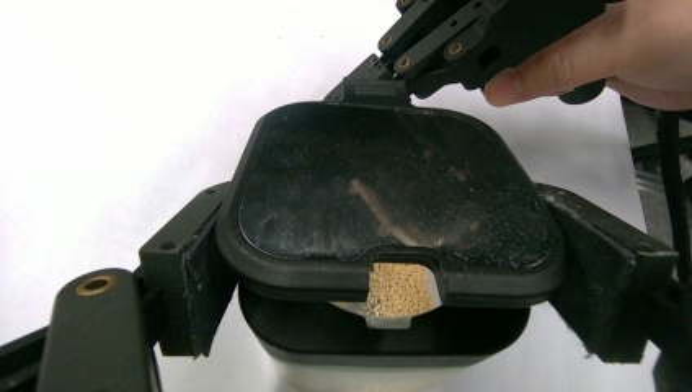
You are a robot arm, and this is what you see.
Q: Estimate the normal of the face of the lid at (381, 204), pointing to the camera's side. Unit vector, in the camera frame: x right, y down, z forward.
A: [0.07, -0.68, -0.73]
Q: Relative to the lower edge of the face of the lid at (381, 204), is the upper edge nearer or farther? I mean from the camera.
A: farther
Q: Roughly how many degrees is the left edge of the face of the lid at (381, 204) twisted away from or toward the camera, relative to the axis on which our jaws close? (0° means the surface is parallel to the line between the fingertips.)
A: toward by 4 degrees
